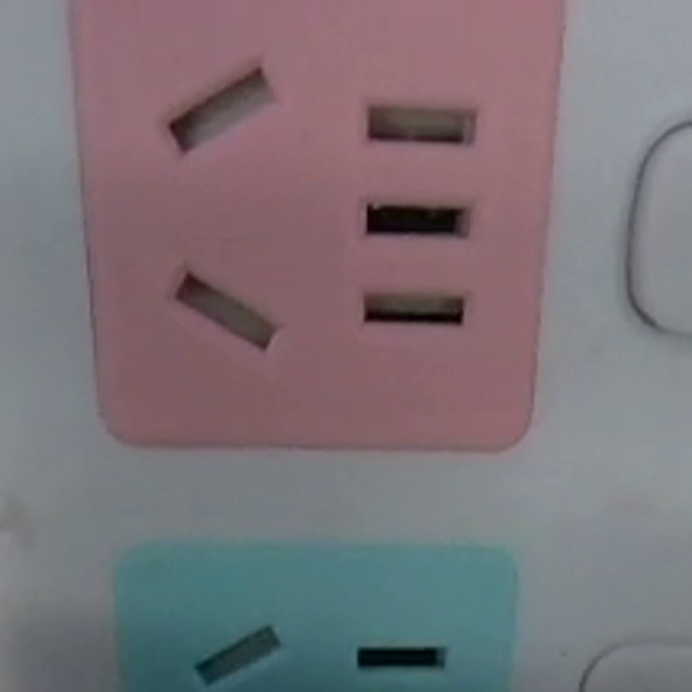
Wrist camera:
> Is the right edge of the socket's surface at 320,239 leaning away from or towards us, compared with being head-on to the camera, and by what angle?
Towards us by 2 deg.
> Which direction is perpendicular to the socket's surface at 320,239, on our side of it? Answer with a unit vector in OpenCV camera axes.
(-0.01, 0.18, -0.98)
